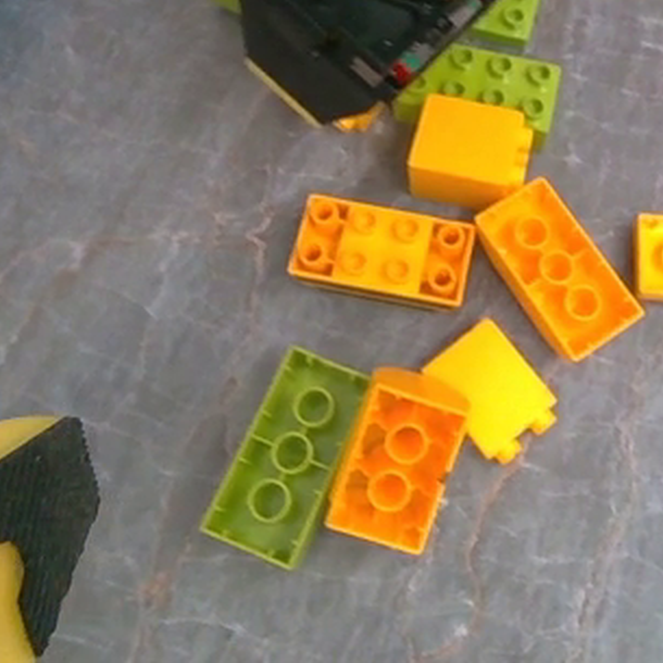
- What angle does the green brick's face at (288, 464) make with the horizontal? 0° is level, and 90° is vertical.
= 3 degrees
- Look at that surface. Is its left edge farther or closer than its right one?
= farther
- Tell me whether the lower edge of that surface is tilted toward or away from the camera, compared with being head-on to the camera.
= toward
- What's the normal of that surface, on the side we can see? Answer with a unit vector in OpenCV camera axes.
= x=-0.13, y=-0.28, z=-0.95
